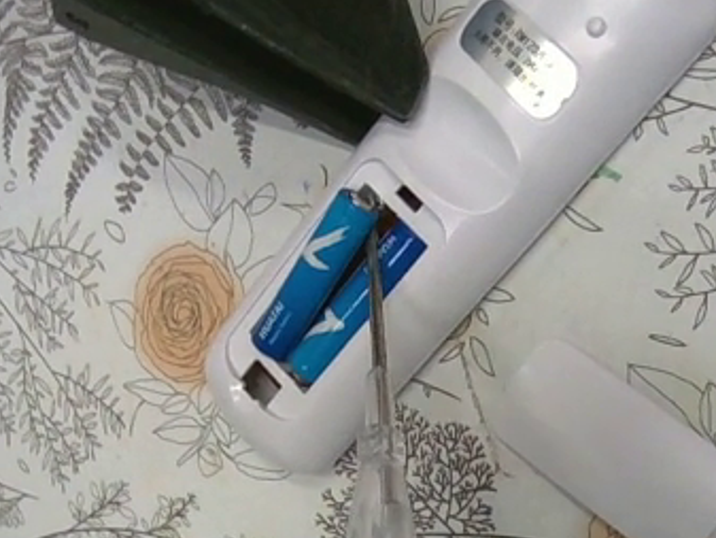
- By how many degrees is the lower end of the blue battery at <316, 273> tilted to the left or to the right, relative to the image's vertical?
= left by 31°
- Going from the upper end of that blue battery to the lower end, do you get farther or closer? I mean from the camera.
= farther
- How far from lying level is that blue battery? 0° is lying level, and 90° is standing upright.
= 1°
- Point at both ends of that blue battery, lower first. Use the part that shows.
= <266, 355> and <368, 188>
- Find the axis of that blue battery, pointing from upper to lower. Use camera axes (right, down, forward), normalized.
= [-0.54, 0.82, 0.22]
